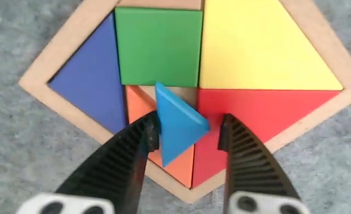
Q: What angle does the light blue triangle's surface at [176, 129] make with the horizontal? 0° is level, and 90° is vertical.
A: 15 deg.
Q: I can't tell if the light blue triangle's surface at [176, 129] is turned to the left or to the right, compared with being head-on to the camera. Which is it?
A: Left.
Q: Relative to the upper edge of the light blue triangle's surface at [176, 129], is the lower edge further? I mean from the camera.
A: Yes.
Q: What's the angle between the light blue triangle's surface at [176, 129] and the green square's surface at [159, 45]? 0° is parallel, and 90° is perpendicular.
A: 14 deg.
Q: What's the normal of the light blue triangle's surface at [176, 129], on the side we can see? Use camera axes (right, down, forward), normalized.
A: (-0.26, 0.54, -0.80)
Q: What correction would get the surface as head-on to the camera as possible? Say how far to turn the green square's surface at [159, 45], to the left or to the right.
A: Turn it right by 5 deg.
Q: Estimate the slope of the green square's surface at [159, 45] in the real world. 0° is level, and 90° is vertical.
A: 1 deg.
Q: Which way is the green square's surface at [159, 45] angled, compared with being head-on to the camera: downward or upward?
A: Down.
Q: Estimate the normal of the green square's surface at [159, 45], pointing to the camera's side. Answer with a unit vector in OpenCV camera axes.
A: (-0.02, 0.57, -0.82)
